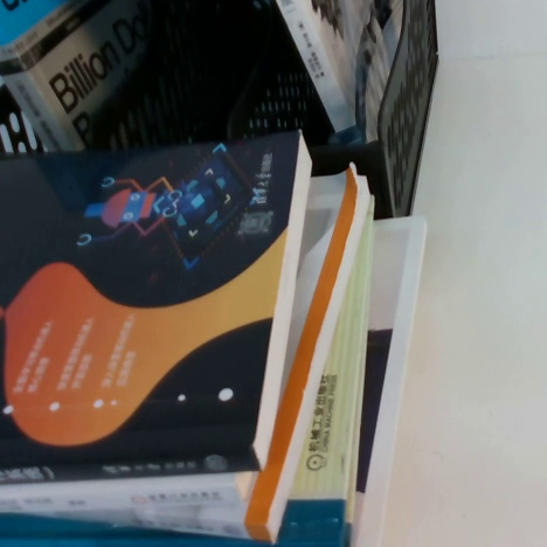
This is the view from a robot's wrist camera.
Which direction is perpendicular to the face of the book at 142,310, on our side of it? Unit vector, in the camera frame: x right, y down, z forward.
[-0.22, -0.70, -0.68]
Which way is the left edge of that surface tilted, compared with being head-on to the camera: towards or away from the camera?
Away.
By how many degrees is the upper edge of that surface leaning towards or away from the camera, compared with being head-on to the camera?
Away by 45 degrees.
